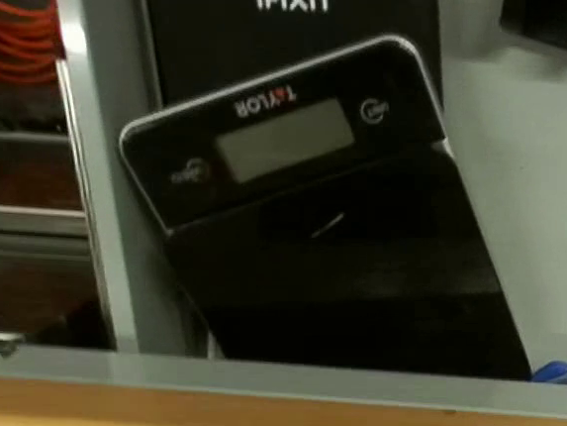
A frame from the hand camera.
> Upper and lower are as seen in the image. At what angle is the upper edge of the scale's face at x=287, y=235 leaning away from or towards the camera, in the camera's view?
15° towards the camera.
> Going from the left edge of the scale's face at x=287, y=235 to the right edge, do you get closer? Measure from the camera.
Yes.
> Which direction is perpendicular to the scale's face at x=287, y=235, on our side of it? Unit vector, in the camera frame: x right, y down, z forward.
(-0.21, 0.23, -0.95)
